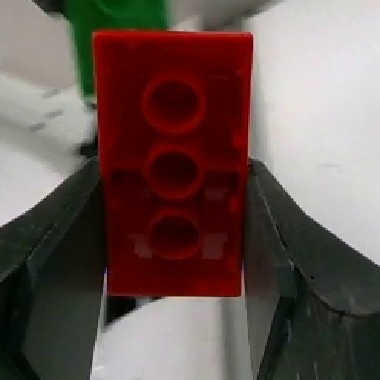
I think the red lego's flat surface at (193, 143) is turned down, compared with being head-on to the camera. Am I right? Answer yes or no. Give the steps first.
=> Normal (right, down, forward): x=-0.01, y=0.48, z=-0.88
Result: Yes
